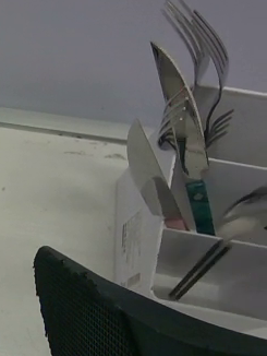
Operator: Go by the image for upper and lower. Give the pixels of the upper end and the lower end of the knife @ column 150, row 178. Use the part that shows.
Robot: column 126, row 125 and column 175, row 233
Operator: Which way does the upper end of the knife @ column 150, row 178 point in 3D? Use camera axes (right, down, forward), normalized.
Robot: x=-0.24, y=-0.51, z=-0.83
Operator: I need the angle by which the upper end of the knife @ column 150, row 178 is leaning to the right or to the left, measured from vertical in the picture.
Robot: 25° left
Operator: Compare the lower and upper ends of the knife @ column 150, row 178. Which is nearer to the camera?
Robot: Upper
